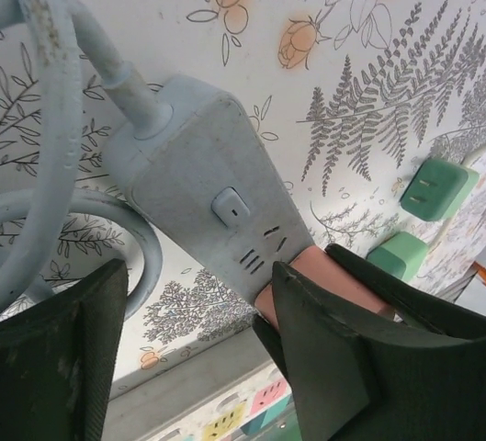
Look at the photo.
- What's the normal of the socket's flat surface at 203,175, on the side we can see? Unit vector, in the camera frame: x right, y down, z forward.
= (0.58, 0.54, -0.61)
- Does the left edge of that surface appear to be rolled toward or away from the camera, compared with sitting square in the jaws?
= toward the camera
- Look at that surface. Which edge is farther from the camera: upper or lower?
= the lower edge
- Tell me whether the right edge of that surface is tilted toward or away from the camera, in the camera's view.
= away from the camera
